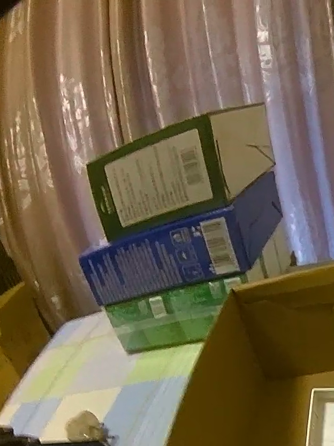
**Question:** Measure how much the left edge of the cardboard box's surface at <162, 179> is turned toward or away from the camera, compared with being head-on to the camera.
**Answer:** 28° away from the camera

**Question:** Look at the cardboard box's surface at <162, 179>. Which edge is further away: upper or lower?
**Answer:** the lower edge

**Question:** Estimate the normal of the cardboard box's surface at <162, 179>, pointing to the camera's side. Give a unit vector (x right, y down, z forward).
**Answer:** [-0.43, 0.34, -0.84]

